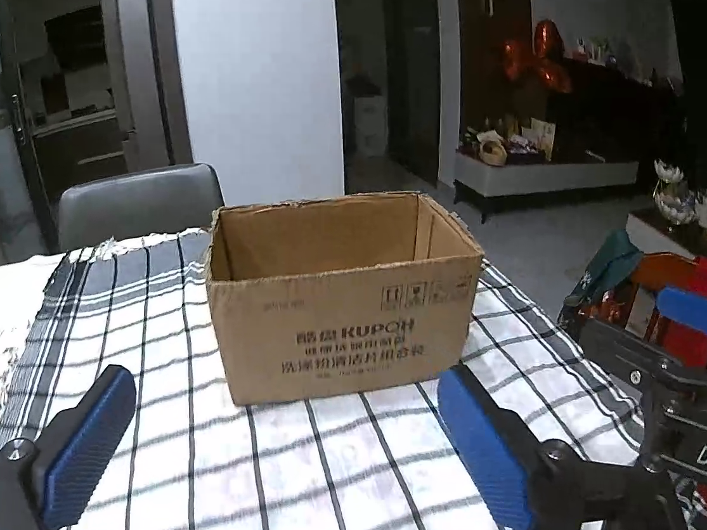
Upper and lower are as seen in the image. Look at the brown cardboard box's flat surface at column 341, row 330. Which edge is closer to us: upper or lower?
upper
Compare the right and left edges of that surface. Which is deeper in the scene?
right
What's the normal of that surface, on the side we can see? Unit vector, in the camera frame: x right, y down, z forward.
[0.22, 0.53, -0.82]
